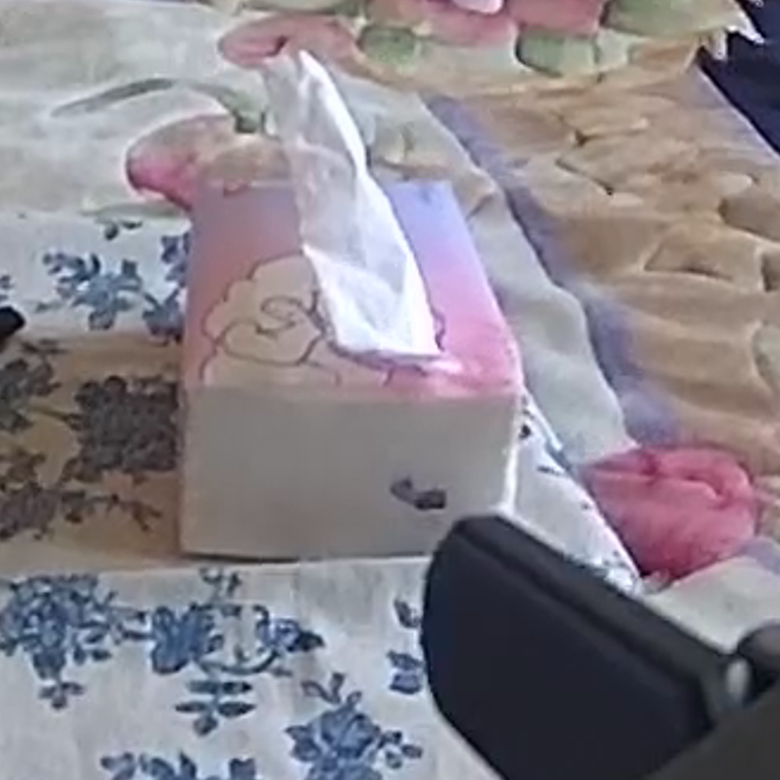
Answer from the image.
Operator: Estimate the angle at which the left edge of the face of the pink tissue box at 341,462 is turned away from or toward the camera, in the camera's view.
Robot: 5° toward the camera
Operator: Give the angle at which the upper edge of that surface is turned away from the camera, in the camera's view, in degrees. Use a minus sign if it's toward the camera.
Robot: -23
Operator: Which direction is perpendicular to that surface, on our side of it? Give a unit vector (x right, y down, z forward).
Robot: x=0.10, y=0.35, z=-0.93
